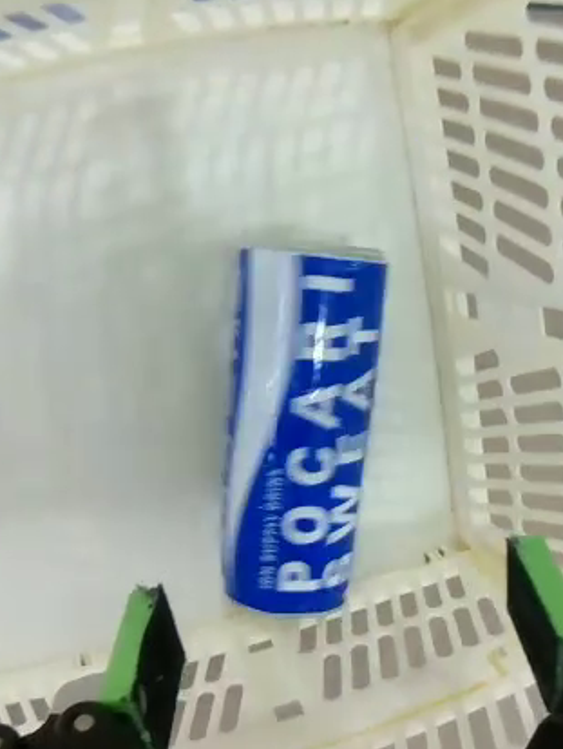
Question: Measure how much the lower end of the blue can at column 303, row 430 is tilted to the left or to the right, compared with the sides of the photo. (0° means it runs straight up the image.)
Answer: Left by 6 deg

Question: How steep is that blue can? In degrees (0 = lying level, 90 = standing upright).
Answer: 4 deg

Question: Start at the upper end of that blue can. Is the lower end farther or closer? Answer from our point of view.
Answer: Farther

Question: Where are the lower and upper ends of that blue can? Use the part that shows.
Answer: column 284, row 613 and column 322, row 247

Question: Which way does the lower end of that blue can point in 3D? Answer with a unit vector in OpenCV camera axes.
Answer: (-0.09, 0.96, 0.28)

